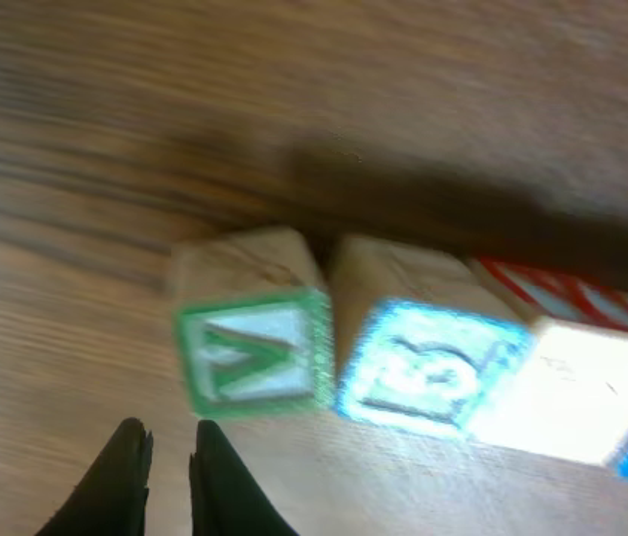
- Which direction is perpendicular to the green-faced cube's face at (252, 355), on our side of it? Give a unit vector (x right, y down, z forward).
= [0.13, 0.42, -0.90]
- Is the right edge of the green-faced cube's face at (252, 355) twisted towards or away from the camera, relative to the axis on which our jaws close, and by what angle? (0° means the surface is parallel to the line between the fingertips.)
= Towards by 7 deg
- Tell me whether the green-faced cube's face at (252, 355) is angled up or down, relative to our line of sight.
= Down
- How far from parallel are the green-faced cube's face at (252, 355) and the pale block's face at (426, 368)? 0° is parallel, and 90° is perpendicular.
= 2 deg
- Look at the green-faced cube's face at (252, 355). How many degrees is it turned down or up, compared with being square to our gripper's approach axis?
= 0 deg
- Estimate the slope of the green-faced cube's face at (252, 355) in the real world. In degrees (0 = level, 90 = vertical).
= 3 deg
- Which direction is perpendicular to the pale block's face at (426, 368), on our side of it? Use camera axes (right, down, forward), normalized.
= [0.11, 0.44, -0.89]
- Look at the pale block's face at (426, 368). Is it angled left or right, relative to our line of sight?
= Right
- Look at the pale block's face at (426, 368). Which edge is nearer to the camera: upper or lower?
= Upper
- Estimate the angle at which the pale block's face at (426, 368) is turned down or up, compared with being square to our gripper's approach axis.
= Down by 2 deg
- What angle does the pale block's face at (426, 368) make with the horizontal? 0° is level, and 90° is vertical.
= 4 deg
